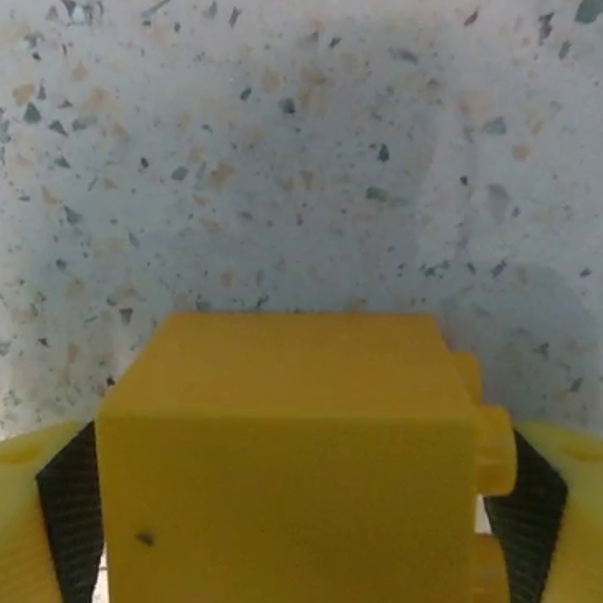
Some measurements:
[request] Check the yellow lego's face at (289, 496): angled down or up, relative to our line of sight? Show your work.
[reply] Normal (right, down, forward): [-0.02, 0.28, -0.96]
Result: down
